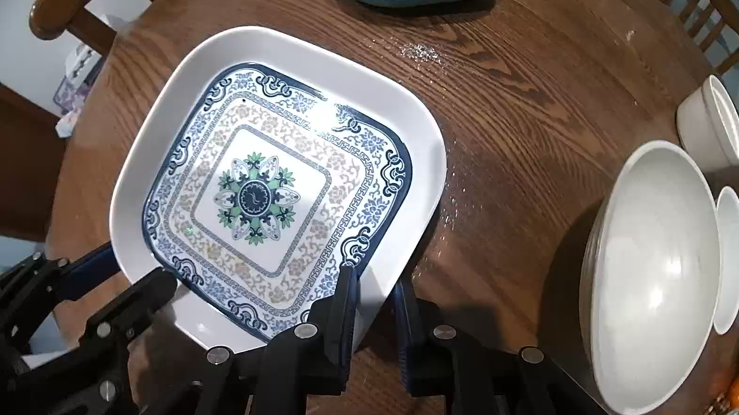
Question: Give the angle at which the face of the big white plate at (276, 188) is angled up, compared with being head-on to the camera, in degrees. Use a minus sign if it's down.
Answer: 7

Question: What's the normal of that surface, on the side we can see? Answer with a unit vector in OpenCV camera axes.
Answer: [0.06, -0.05, -1.00]

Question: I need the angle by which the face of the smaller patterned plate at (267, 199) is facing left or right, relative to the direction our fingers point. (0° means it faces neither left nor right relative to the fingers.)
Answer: 4° right

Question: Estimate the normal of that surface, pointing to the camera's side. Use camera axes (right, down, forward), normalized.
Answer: [0.06, -0.05, -1.00]

